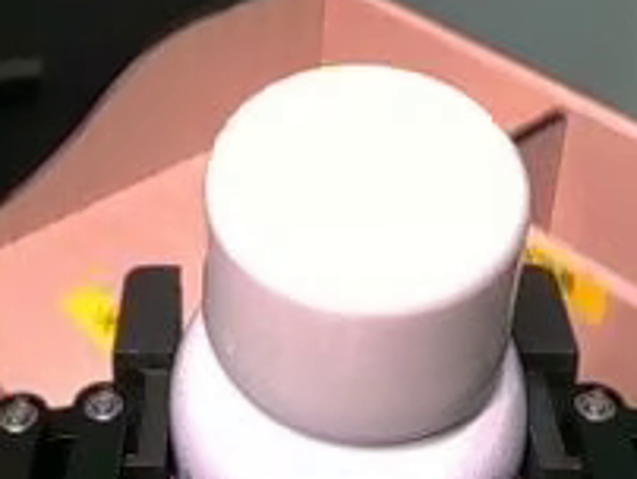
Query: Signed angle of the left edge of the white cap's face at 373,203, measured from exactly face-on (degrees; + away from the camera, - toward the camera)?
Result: -2
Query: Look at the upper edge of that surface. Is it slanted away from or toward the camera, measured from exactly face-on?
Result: Away.
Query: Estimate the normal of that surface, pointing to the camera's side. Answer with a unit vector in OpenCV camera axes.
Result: [-0.01, -0.66, -0.75]
